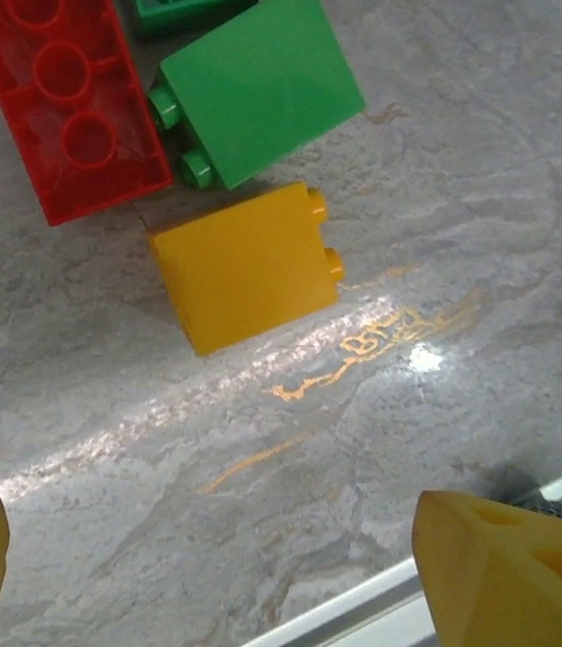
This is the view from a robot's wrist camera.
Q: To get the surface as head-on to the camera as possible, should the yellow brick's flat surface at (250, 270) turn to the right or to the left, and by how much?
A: Turn it to the left by 15°
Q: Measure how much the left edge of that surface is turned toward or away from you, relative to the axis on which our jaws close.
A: Toward me by 10°
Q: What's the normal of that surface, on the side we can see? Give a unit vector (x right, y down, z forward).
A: [0.30, 0.23, -0.92]
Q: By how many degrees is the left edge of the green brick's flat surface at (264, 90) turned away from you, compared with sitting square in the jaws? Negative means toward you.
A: -10
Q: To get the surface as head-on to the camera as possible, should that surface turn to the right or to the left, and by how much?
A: Turn it to the left by 16°
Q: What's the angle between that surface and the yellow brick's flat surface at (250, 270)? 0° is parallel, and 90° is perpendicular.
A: 1°
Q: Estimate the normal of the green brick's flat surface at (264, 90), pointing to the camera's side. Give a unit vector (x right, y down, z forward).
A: [0.30, 0.22, -0.93]
